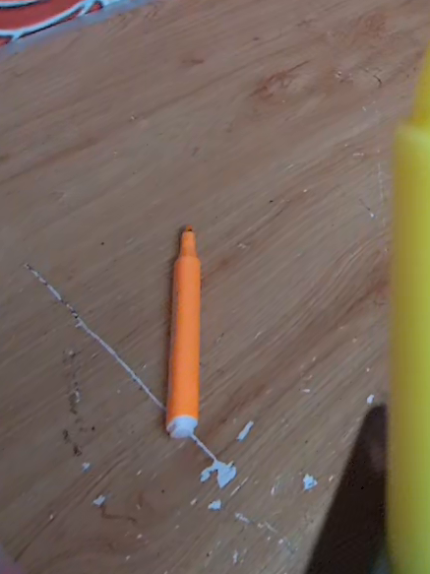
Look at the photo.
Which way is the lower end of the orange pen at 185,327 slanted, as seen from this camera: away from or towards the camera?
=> towards
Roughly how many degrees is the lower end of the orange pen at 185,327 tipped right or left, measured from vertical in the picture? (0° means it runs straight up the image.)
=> 2 deg left
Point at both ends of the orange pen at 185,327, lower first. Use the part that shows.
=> 181,438 and 189,226
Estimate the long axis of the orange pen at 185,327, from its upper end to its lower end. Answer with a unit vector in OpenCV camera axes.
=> (0.04, 0.84, -0.54)
